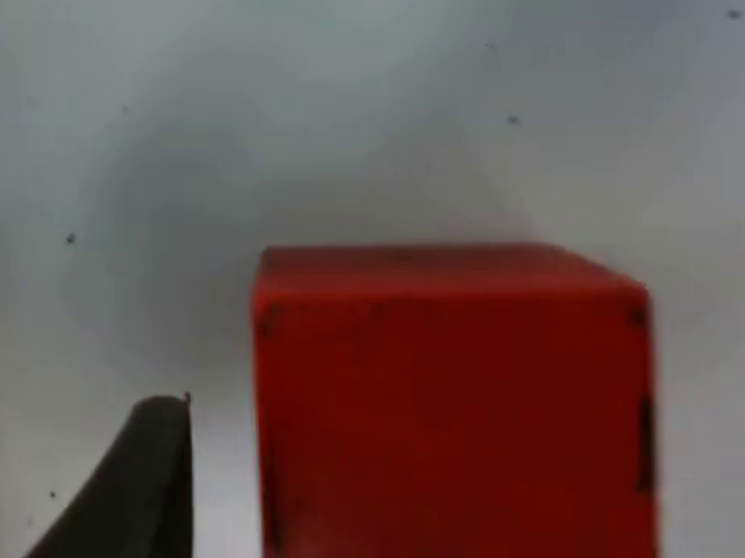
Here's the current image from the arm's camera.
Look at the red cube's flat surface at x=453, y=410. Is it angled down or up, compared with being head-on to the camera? Down.
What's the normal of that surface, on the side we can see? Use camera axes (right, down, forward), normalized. [0.06, 0.11, -0.99]
